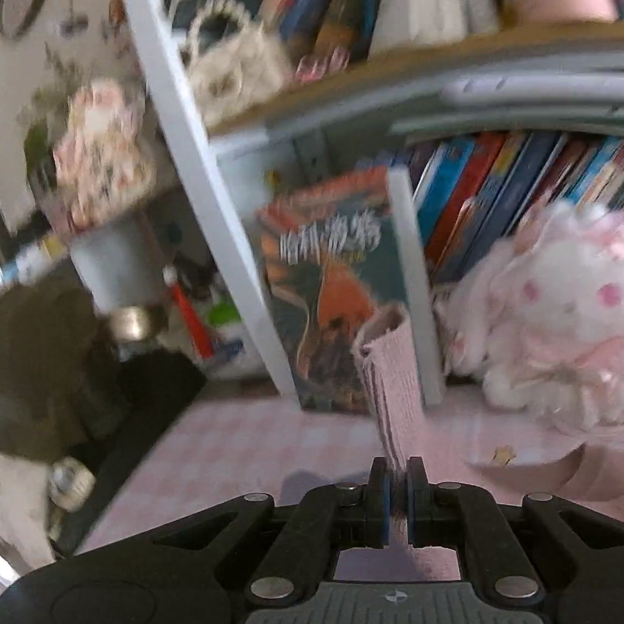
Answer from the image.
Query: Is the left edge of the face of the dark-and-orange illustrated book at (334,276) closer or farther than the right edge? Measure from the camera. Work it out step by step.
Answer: Normal (right, down, forward): [-0.65, 0.24, -0.72]
Result: Farther
